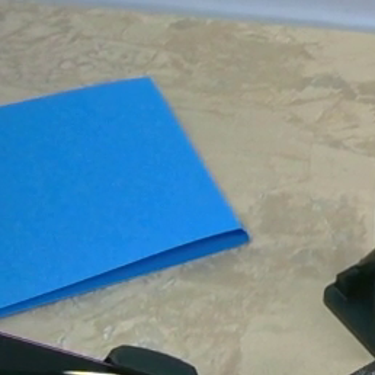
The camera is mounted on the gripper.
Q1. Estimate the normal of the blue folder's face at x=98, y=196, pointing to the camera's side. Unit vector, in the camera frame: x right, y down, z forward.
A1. [-0.16, -0.62, -0.77]

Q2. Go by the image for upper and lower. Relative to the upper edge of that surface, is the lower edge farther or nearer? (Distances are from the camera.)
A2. nearer

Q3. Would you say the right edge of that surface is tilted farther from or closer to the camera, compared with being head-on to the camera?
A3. closer

